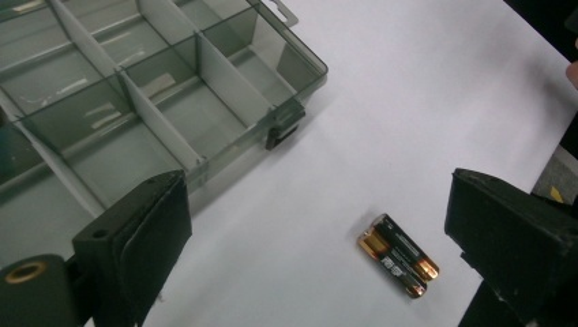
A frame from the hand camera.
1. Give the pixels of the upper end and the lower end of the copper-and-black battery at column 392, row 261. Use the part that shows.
column 363, row 233 and column 423, row 293
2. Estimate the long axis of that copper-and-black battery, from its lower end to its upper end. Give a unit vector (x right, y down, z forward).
x=-0.70, y=-0.71, z=0.11
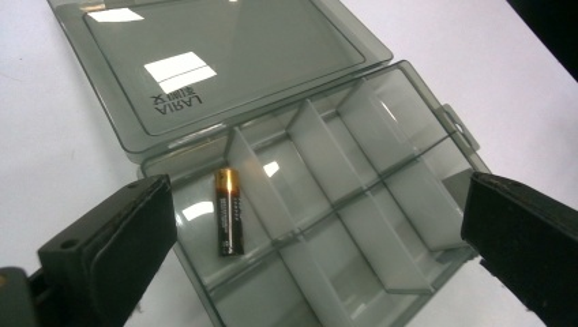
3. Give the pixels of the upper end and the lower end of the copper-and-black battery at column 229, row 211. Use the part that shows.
column 226, row 168 and column 231, row 255
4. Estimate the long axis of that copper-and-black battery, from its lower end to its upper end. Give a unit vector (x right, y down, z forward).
x=-0.11, y=-0.96, z=0.27
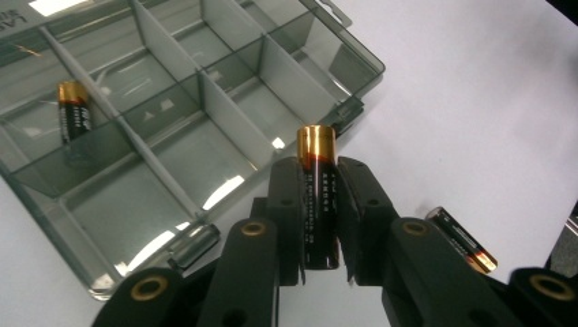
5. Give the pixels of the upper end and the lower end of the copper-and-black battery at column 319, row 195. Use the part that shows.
column 318, row 125 and column 321, row 269
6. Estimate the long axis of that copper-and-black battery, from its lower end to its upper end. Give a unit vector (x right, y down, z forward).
x=0.00, y=-0.97, z=0.26
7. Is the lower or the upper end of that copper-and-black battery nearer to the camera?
Lower
